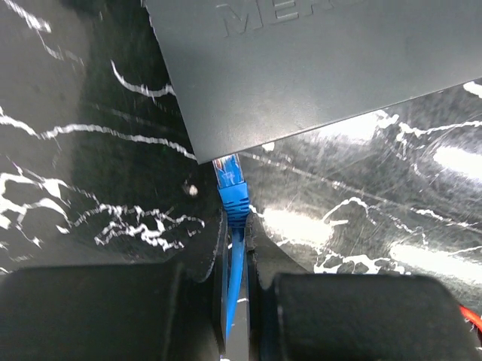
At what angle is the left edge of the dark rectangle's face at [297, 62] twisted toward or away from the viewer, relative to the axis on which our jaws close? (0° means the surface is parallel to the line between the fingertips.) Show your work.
Normal (right, down, forward): x=0.07, y=0.15, z=-0.99
Line between the fingertips: x=1.00, y=0.01, z=0.00
Result: 4° toward the viewer.
